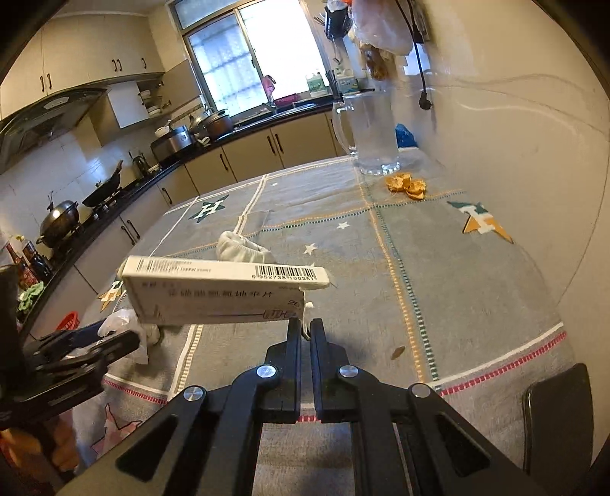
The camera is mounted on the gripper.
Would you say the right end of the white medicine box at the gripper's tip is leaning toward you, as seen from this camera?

nope

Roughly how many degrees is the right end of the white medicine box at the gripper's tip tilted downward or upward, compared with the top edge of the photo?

downward by 1 degree

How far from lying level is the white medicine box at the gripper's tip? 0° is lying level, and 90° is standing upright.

34 degrees

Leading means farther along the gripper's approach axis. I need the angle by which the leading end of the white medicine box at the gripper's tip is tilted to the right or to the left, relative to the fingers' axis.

to the right by 66 degrees

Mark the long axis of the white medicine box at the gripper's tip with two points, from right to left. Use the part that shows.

(330,294) and (118,289)

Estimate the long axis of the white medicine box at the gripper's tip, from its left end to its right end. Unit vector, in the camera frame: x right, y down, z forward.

[0.89, 0.08, 0.45]

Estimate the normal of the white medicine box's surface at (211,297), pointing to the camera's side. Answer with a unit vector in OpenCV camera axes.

[0.35, 0.52, -0.78]

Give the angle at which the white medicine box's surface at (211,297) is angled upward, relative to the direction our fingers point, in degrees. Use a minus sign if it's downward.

-22

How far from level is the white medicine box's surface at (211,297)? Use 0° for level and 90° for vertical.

88 degrees

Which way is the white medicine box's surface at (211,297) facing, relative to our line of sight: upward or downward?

downward

